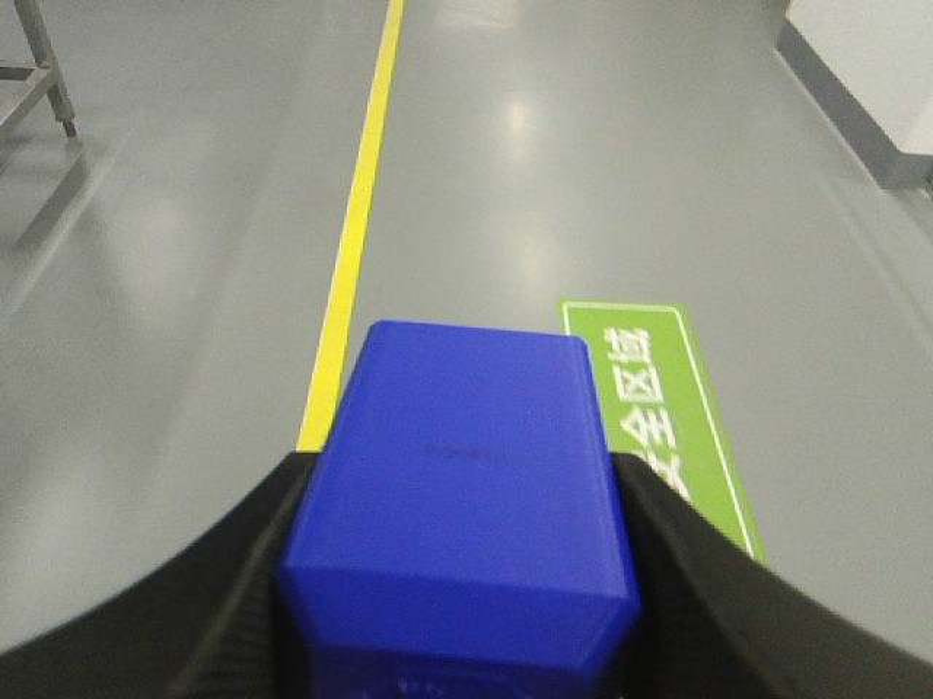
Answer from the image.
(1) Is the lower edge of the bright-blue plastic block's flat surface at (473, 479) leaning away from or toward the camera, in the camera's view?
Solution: Toward
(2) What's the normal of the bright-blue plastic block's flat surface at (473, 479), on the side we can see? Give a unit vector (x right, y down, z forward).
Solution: [0.05, -0.89, -0.45]
